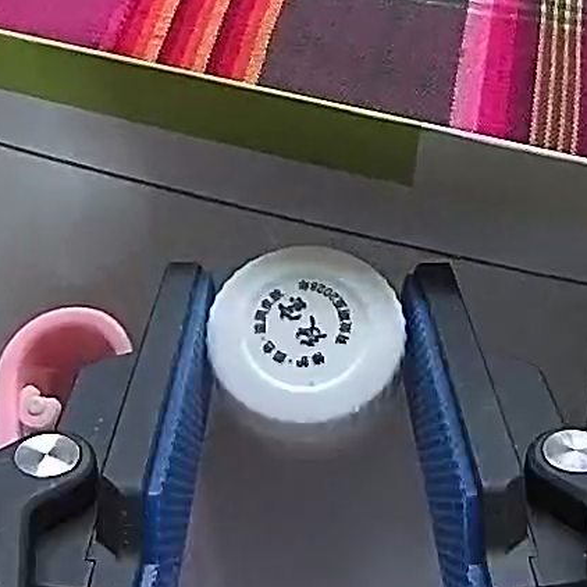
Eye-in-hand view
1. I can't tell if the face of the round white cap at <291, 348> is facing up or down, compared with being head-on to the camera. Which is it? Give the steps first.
Normal (right, down, forward): x=-0.09, y=-0.35, z=-0.93
Result: up
